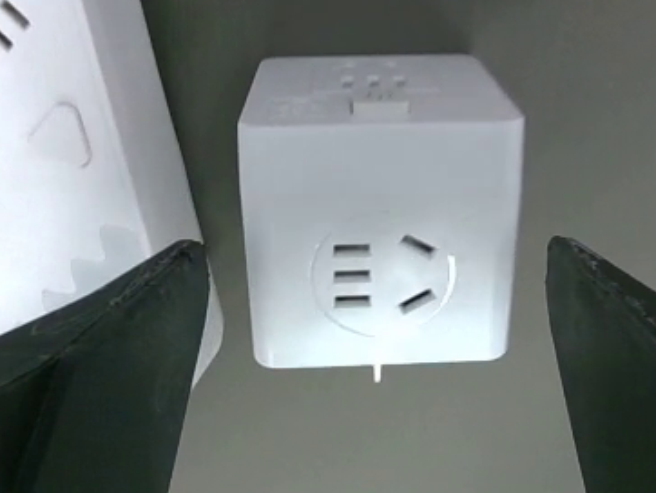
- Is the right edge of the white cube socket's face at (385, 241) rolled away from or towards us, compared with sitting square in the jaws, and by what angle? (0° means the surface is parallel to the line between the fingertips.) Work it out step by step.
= Normal (right, down, forward): [0.00, 0.46, -0.89]
Line between the fingertips: [1.00, 0.00, -0.08]
Result: Away by 4°
